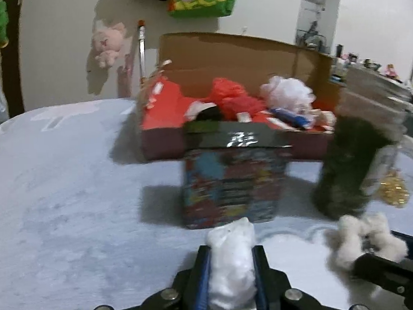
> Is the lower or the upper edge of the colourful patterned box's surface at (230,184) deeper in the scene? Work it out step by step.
Normal (right, down, forward): x=0.15, y=0.47, z=-0.87
Result: the lower edge
